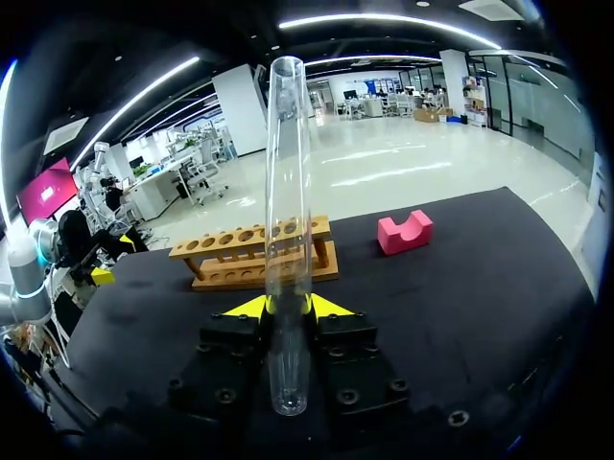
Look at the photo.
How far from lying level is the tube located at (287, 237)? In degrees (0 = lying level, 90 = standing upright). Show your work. Ends: upper (283, 56); lower (294, 415)
Axis, lower to upper (right, down, forward): x=-0.04, y=-0.99, z=0.13
Up: x=-0.21, y=-0.80, z=-0.57
Result: 46°
